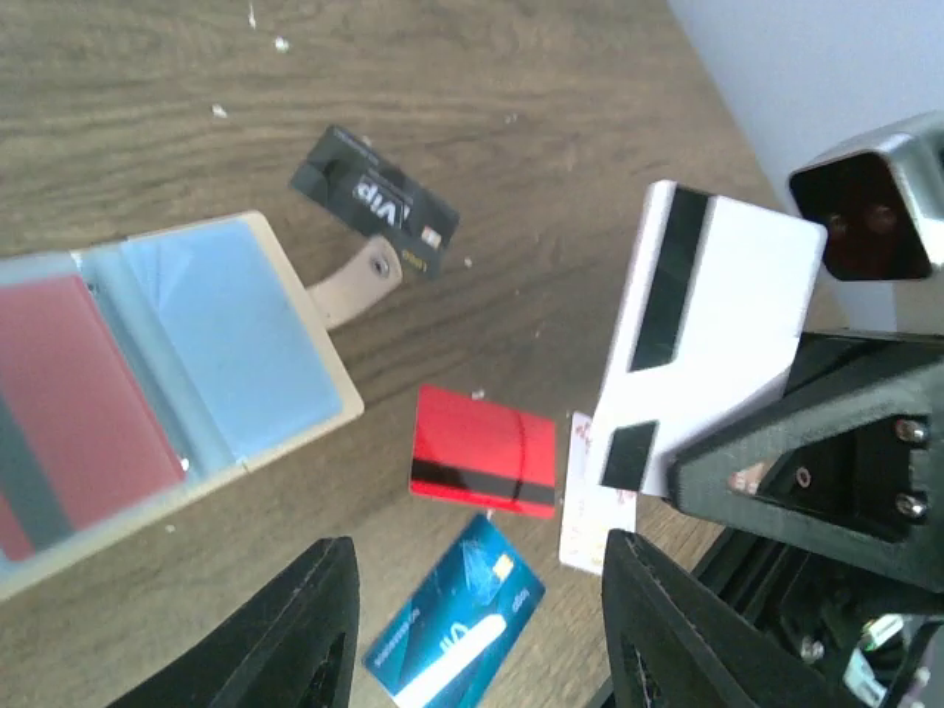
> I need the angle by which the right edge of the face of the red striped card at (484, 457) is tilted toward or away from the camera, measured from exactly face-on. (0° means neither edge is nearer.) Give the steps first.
Normal (right, down, forward): x=0.54, y=-0.33, z=-0.77
Result: 35 deg away
